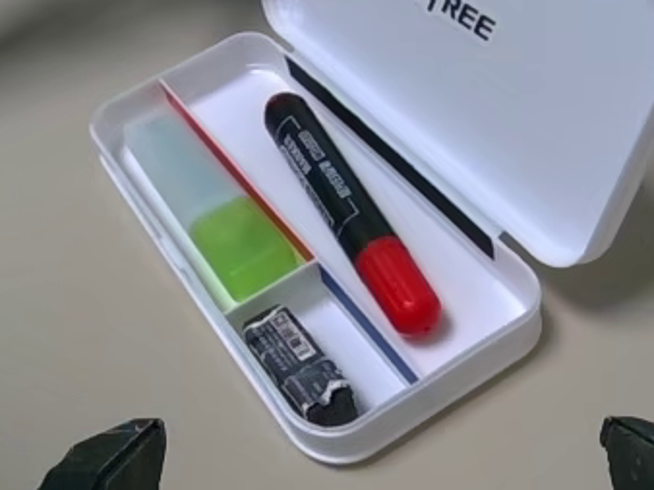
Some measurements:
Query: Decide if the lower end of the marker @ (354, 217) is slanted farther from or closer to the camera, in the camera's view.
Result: closer
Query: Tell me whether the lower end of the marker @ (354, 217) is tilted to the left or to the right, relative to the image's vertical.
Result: right
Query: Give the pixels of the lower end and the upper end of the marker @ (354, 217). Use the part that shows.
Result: (429, 333) and (275, 96)
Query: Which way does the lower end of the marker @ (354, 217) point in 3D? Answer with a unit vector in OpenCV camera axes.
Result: (0.39, 0.64, -0.66)
